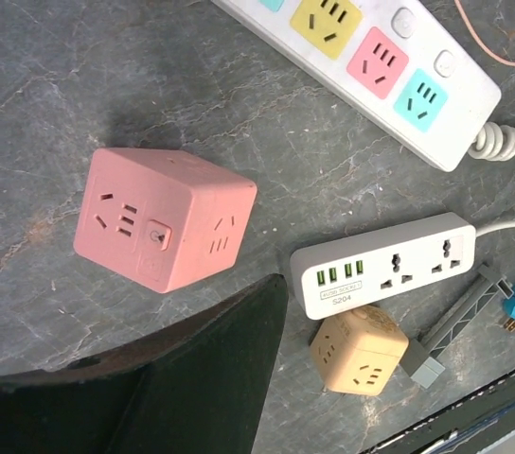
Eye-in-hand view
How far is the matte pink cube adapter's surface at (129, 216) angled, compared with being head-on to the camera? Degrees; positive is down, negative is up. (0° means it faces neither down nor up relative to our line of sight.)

9

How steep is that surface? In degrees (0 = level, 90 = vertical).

42 degrees

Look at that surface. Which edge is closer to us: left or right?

Right

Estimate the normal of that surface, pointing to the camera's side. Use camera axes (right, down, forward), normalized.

[-0.50, 0.13, -0.86]

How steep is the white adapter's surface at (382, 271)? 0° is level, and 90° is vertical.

0 degrees

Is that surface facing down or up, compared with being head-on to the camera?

Down

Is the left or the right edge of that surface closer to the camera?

Left

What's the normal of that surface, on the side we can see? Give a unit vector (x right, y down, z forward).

[0.18, 0.36, -0.92]

